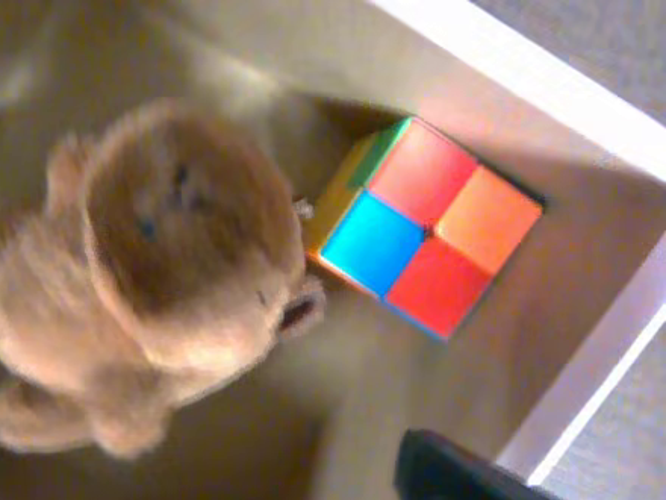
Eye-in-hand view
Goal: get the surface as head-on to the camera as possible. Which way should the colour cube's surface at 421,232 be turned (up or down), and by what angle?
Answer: turn it up by 3°
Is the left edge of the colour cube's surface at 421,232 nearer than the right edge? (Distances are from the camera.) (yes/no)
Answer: yes
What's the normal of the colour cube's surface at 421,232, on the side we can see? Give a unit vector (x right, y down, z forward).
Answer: (0.24, 0.08, -0.97)
